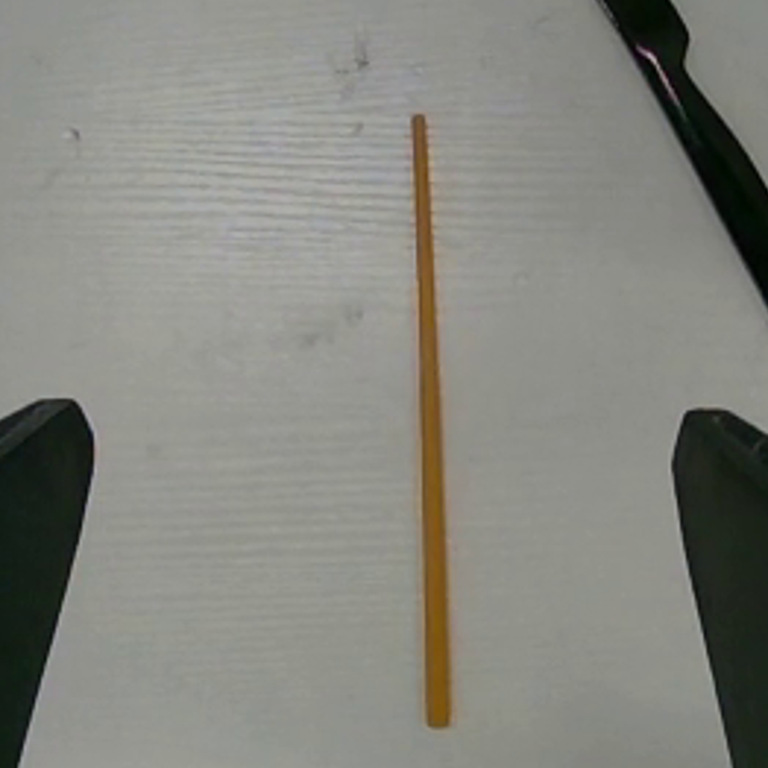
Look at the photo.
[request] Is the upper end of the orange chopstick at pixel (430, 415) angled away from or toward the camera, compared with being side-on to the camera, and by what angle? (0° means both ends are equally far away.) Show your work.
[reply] Ends: upper (420, 115); lower (440, 728)
Axis, lower to upper (right, down, forward): [-0.03, -1.00, 0.05]
Result: Away from the camera by 1°
